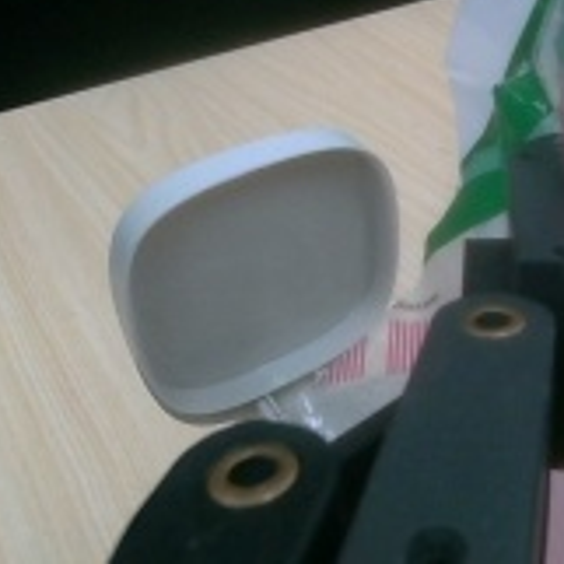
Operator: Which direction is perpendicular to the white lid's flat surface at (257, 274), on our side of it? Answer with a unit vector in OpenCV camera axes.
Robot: x=0.50, y=0.59, z=-0.63
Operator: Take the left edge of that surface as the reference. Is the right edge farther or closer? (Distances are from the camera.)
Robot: Farther.
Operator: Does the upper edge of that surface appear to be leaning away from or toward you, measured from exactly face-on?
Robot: Toward.
